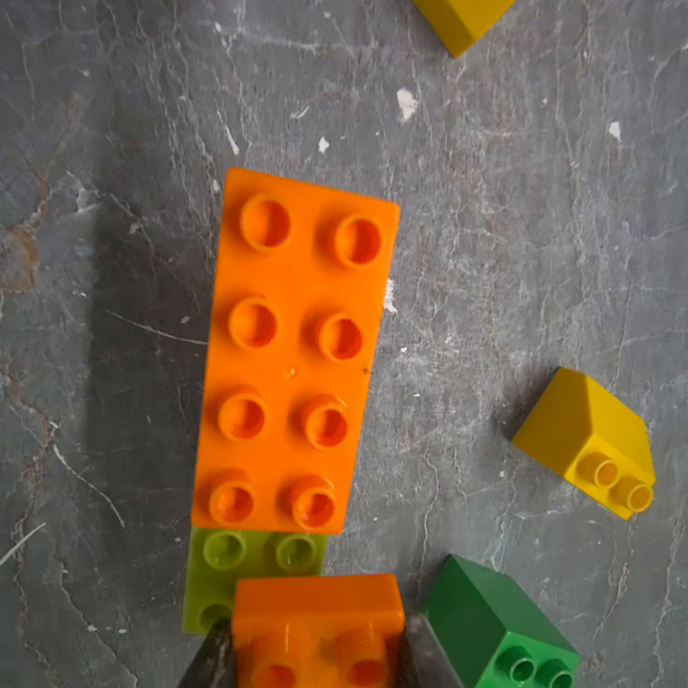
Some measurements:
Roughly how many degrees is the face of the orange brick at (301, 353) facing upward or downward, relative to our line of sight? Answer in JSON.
{"direction": "down", "degrees": 9}
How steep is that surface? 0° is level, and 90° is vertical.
13°
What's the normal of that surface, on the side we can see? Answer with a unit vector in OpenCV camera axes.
[0.02, 0.13, -0.99]
